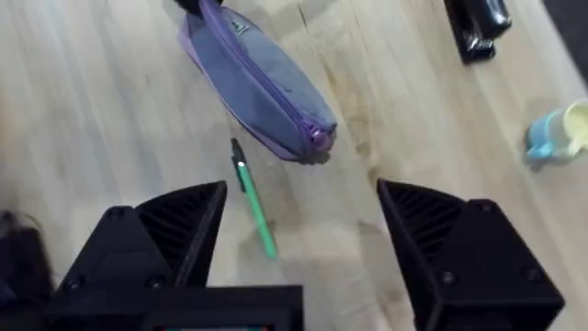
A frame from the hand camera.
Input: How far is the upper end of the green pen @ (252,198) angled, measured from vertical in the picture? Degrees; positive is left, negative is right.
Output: 20
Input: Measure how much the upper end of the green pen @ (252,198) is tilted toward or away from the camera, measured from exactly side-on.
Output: 4° away
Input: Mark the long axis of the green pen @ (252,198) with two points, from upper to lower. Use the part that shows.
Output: (231,139) and (273,258)
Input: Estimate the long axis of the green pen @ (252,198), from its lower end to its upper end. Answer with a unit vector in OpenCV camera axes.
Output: [-0.35, -0.93, 0.11]
